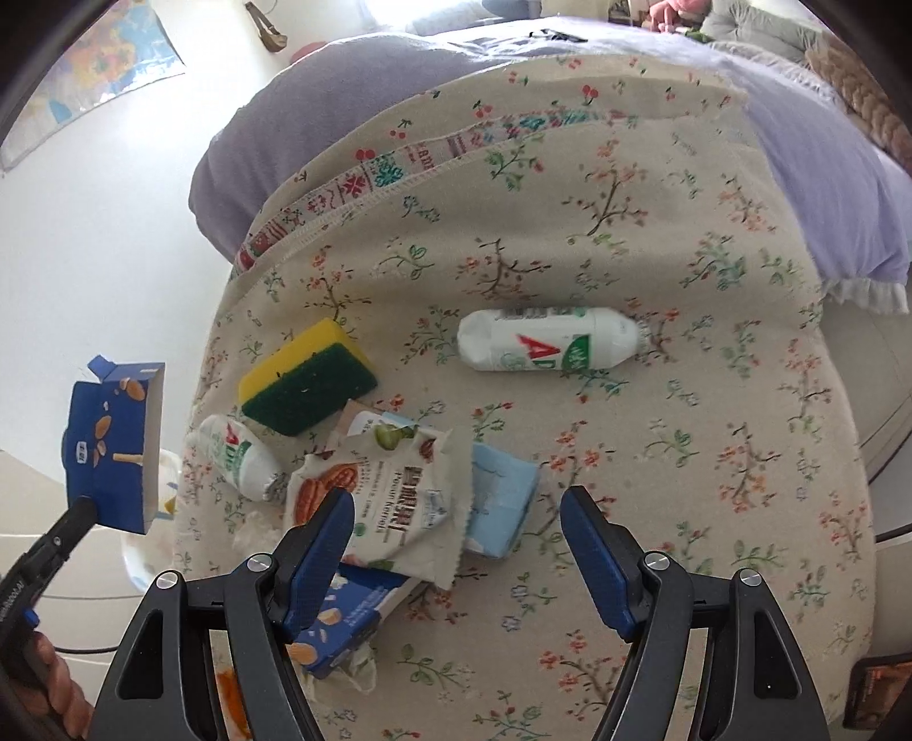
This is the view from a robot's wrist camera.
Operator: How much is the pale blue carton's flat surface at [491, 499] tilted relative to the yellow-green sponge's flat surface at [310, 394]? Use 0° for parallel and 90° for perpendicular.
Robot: 88°.
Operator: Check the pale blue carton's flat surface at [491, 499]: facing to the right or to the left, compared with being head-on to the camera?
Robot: Left.
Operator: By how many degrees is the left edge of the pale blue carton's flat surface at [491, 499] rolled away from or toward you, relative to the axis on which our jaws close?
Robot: 14° away.
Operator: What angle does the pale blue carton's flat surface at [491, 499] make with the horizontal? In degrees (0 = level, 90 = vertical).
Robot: 2°.
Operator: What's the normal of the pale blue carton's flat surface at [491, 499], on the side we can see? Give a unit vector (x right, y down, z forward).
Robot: [-0.25, -0.47, -0.85]
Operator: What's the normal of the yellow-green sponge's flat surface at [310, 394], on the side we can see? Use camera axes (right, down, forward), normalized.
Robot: [0.39, 0.73, -0.56]
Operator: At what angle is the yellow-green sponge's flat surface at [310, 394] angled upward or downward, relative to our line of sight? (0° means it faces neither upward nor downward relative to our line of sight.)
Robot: 51° down.
